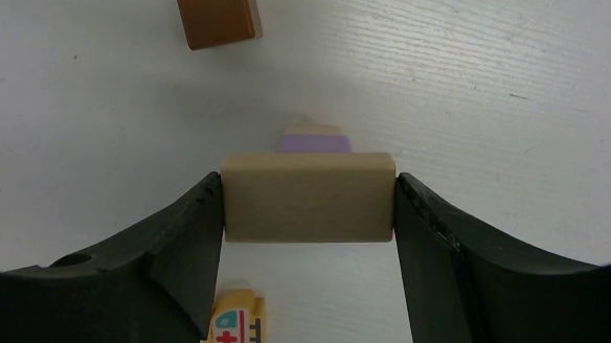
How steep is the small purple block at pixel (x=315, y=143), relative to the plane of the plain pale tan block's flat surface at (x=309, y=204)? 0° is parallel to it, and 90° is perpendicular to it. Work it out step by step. Ends: right (x=351, y=144); left (x=279, y=142)
Axis, left to right (right, down, forward): [1.00, 0.03, 0.03]
Other normal: [-0.05, 0.34, -0.94]
Result: 4 degrees.
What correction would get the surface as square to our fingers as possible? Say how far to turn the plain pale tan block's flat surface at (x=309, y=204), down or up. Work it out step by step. Normal (right, down, forward): [-0.05, 0.34, -0.94]
Fingers: [0.01, -0.83, 0.56]
Result: Turn it down by 36 degrees.
